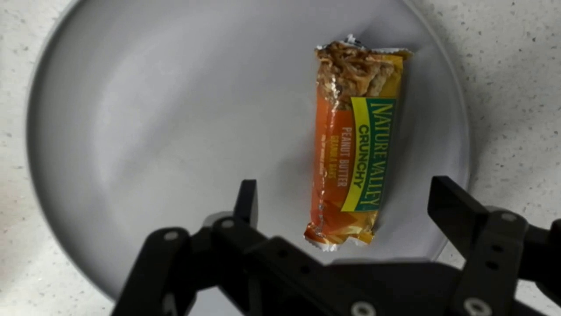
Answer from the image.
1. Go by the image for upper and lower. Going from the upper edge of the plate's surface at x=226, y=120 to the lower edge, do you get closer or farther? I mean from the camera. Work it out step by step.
Normal (right, down, forward): x=-0.01, y=0.34, z=-0.94
Result: Farther.
